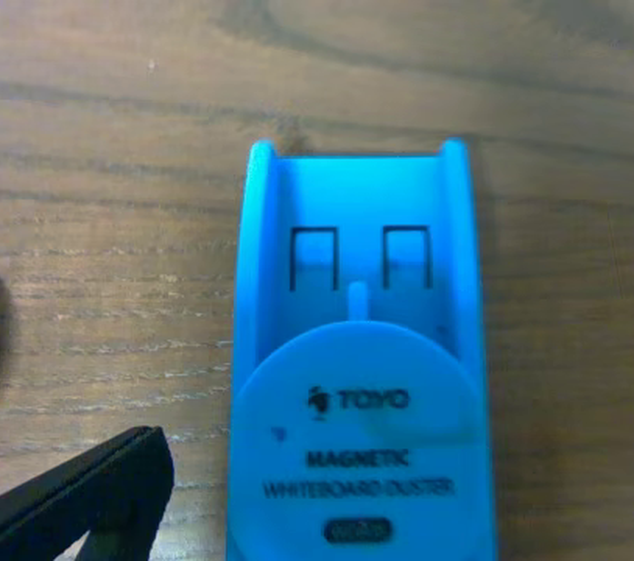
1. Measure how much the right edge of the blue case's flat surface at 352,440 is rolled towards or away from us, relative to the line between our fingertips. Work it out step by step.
Normal (right, down, forward): x=-0.10, y=-0.24, z=-0.97
Line between the fingertips: x=0.98, y=0.01, z=-0.17
Result: away by 4°
